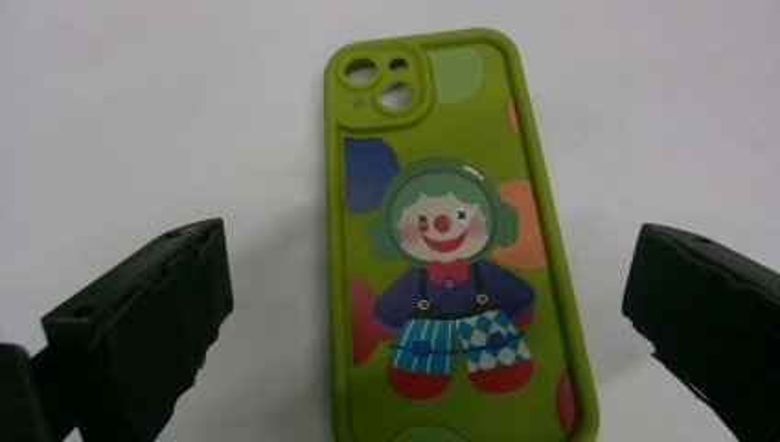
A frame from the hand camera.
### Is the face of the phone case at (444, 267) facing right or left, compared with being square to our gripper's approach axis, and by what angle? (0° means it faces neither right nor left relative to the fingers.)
5° left

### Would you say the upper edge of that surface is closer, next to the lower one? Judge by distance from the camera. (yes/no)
no

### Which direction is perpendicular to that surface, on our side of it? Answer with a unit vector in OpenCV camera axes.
[-0.07, -0.31, -0.95]

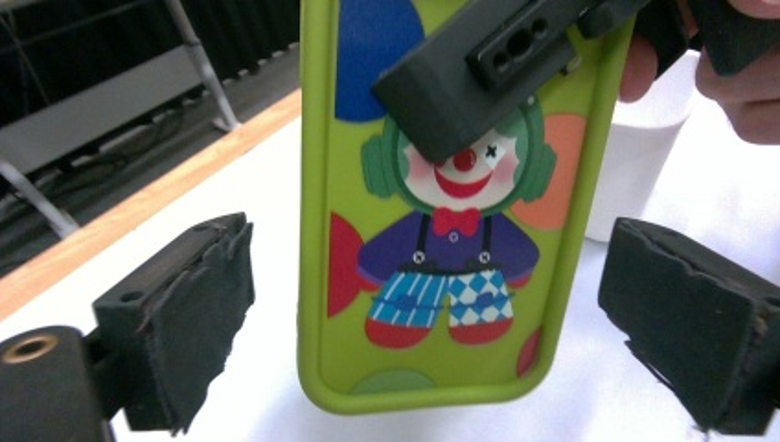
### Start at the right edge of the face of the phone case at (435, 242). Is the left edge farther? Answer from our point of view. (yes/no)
no

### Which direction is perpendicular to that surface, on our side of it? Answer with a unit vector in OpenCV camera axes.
[0.19, 0.30, -0.94]

